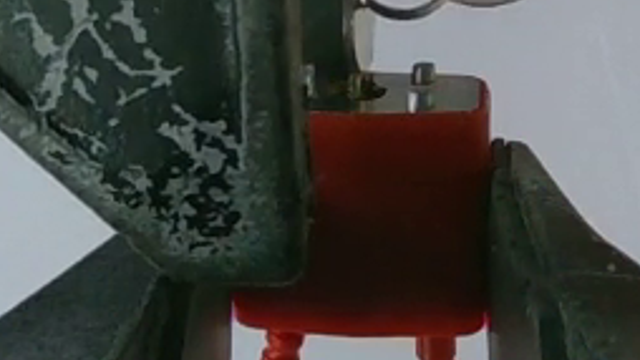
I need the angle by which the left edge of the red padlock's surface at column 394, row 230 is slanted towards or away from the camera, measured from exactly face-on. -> 1 deg away.
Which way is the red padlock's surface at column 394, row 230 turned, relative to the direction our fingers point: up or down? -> Up.
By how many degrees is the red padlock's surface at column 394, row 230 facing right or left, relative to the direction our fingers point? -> 3 deg left.
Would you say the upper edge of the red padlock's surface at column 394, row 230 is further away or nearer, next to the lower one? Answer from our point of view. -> Nearer.
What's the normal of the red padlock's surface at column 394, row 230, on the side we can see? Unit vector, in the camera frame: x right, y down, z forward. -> (-0.08, 0.29, -0.95)
